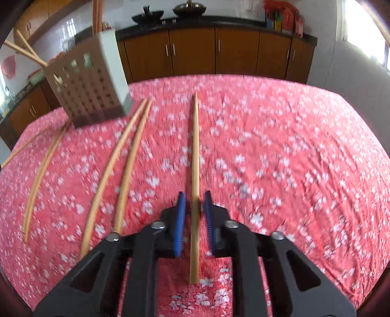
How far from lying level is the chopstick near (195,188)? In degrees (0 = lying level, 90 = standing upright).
0°
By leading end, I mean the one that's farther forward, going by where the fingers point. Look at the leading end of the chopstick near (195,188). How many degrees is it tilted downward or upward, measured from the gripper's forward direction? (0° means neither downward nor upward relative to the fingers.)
36° up
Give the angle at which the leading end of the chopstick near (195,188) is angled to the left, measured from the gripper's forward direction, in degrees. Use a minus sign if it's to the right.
-1
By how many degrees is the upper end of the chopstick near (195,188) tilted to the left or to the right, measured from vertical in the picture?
1° right
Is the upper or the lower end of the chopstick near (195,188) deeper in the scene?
upper
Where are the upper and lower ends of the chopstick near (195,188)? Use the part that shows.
(196,91) and (194,284)
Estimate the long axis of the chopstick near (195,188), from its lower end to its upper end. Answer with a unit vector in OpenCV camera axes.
(0.01, -0.78, 0.63)
